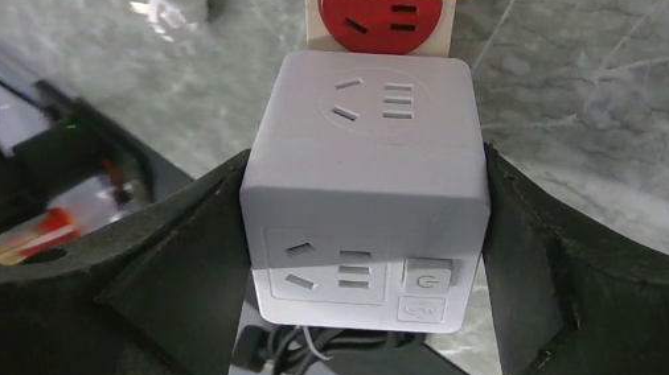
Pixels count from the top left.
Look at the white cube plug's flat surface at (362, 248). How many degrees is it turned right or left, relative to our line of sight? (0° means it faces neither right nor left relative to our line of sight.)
Left by 6 degrees

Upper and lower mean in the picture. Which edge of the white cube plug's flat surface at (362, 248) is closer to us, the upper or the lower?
The upper edge

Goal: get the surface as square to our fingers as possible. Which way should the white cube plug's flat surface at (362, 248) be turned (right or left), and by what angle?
Turn it right by 1 degree

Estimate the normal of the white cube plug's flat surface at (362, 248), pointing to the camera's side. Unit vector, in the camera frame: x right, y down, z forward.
x=-0.11, y=0.70, z=-0.71

